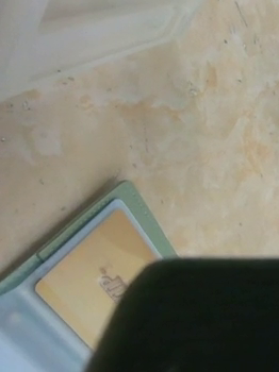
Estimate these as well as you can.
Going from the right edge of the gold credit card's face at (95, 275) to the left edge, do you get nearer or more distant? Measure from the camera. nearer
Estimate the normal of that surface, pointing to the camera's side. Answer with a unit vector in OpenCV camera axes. (0.67, -0.07, -0.74)
